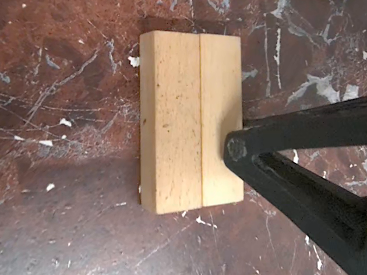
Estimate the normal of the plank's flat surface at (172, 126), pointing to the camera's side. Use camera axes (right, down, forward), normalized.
(0.56, 0.05, -0.83)
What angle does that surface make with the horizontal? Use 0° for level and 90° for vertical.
1°.
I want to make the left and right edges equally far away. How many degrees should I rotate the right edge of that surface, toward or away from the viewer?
Turn it toward the viewer by 32°.
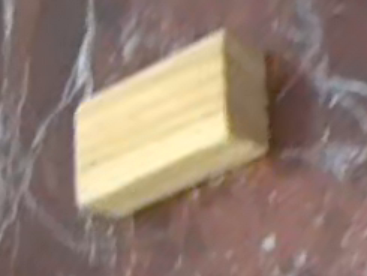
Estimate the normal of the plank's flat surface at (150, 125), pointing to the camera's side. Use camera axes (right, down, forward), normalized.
(-0.78, -0.24, -0.57)
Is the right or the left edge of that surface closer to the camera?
Right.
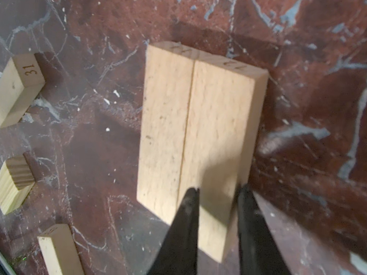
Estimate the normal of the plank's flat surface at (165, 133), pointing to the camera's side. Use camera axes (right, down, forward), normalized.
(-0.61, 0.36, -0.71)
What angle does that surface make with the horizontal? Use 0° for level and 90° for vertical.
1°.
